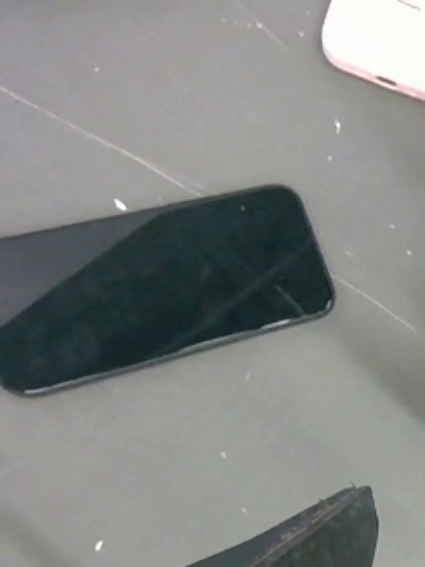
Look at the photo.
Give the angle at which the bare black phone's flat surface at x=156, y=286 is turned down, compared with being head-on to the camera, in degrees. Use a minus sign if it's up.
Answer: -19
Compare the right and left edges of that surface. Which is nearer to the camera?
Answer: right
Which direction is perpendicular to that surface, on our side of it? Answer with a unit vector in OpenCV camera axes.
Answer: (-0.13, -0.33, -0.94)
